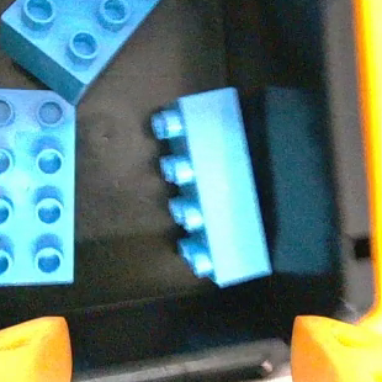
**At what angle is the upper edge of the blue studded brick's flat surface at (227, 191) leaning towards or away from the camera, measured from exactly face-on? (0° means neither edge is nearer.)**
4° towards the camera

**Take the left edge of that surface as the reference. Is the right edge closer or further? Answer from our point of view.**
Further

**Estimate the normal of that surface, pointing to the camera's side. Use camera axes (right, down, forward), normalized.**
[0.21, 0.07, -0.98]

